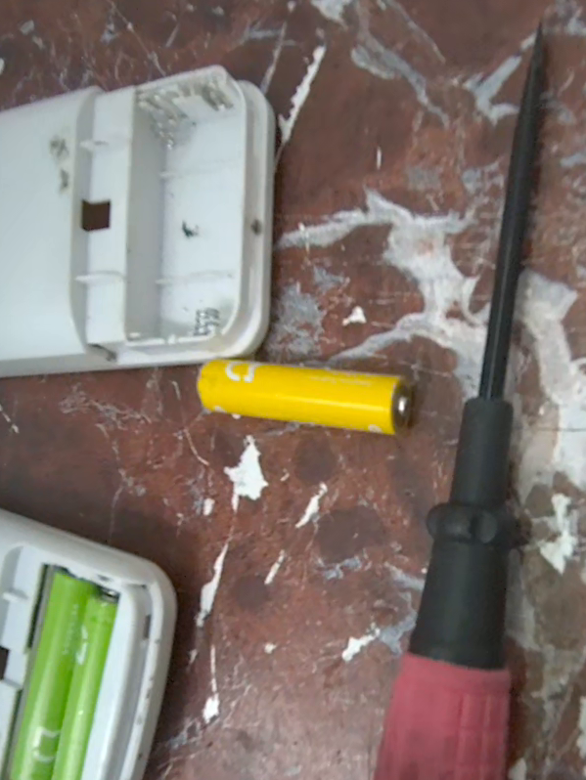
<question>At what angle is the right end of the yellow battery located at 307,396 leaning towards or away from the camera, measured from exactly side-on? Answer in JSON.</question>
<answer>{"direction": "towards", "degrees": 30}</answer>
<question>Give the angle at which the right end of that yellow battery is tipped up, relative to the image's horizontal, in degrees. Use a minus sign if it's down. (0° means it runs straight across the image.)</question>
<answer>-8</answer>
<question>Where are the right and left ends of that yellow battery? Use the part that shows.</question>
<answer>411,411 and 198,381</answer>
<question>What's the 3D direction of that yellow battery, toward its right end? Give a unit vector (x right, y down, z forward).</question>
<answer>x=0.85, y=0.10, z=-0.51</answer>
